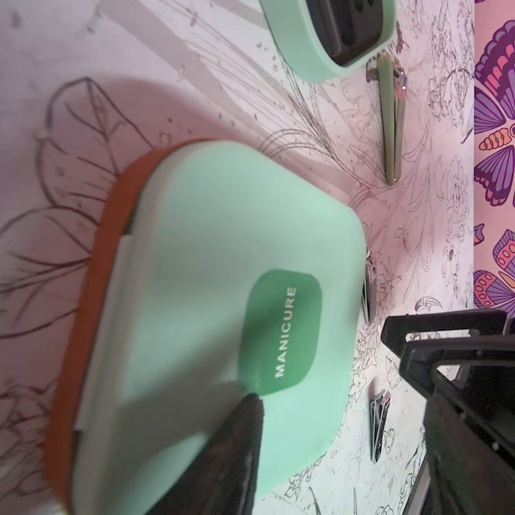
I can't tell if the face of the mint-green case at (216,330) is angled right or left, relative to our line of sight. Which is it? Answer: Right
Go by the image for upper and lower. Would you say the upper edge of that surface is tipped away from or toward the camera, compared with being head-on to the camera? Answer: Toward the camera
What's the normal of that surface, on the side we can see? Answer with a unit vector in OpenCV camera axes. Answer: [0.65, 0.08, -0.75]
